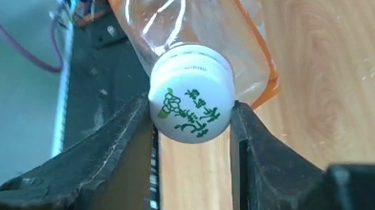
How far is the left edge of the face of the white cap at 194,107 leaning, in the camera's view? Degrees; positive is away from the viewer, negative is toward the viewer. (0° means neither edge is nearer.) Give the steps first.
Normal (right, down, forward): x=-0.02, y=0.41, z=-0.91
Result: 0
